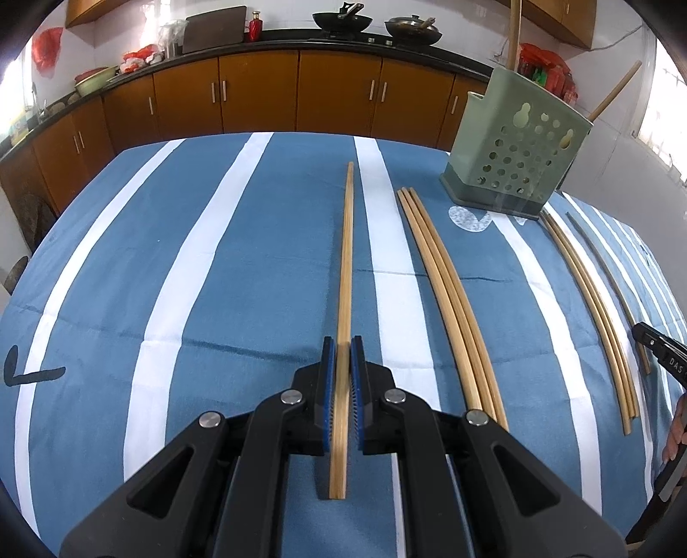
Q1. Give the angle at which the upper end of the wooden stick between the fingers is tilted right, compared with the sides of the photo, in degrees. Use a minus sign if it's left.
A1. 2

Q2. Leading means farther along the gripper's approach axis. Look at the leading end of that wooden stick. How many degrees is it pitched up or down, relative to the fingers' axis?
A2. Up by 35°

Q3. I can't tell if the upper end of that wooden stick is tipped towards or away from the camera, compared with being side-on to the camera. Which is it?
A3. Away

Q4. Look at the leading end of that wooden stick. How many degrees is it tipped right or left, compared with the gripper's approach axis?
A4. Right by 3°

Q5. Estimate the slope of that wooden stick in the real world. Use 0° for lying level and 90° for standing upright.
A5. 0°

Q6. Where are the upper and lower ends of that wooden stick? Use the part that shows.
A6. (349, 161) and (337, 499)

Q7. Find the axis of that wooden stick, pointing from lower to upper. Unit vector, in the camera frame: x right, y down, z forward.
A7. (0.03, -0.77, 0.63)

